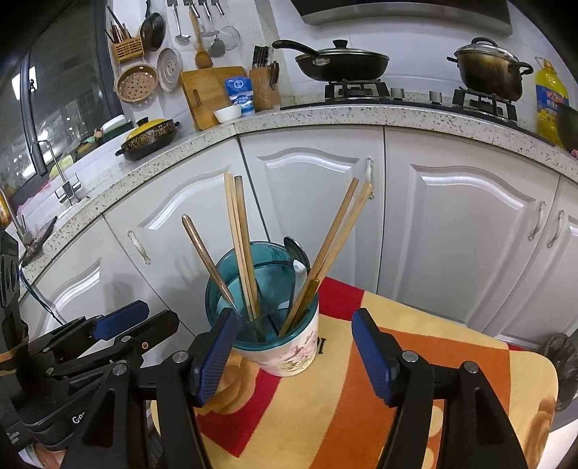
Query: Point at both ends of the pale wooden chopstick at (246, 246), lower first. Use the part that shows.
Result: (257, 317) and (238, 175)
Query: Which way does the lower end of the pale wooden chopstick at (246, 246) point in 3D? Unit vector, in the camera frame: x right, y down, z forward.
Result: x=0.11, y=0.99, z=0.10
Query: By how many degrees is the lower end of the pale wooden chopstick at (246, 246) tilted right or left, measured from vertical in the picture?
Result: 8 degrees right
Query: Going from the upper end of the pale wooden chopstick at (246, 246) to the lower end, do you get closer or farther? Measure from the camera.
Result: farther
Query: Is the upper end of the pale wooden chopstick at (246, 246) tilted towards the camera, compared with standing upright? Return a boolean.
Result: false
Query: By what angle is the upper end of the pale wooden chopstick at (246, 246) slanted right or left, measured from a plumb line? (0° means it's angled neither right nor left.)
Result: 15 degrees right
